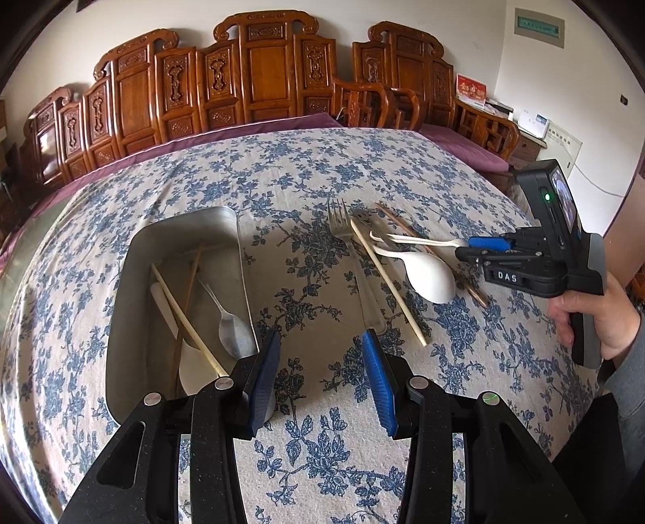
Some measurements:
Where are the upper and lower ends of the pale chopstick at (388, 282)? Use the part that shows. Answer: (349, 219) and (425, 345)
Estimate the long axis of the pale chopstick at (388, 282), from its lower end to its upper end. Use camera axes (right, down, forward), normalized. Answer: [-0.32, -0.71, 0.63]
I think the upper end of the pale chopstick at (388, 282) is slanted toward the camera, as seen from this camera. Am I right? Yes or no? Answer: No.
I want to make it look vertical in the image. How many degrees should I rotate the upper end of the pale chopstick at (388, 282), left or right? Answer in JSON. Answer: {"turn": "right", "degrees": 31}
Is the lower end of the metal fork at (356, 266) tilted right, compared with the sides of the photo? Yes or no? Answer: Yes.
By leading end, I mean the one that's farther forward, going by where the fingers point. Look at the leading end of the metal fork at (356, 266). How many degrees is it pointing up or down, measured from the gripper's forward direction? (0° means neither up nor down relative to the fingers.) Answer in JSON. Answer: {"direction": "up", "degrees": 33}
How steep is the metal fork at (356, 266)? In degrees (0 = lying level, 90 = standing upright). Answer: 1 deg.
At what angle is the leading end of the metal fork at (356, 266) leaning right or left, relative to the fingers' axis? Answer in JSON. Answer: {"direction": "left", "degrees": 11}
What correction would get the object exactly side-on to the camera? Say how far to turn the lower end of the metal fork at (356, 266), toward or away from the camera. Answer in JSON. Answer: {"turn": "away", "degrees": 44}
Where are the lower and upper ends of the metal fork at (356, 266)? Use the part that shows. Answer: (379, 334) and (331, 199)
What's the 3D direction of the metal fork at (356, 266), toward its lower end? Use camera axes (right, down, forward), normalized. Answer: [0.17, 0.71, -0.69]
